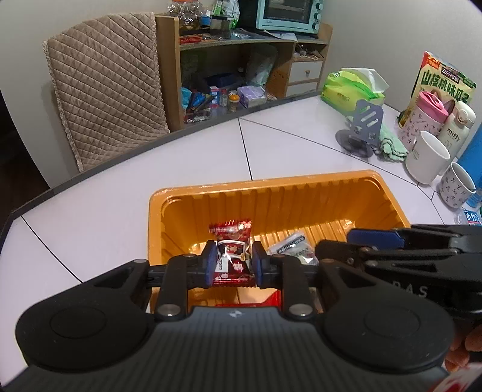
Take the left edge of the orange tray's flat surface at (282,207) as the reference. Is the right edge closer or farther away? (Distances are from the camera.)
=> farther away
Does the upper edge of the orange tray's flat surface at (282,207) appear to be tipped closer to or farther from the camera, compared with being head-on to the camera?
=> closer
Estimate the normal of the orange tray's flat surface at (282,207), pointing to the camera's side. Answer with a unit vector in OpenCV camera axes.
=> (0.22, 0.60, -0.77)
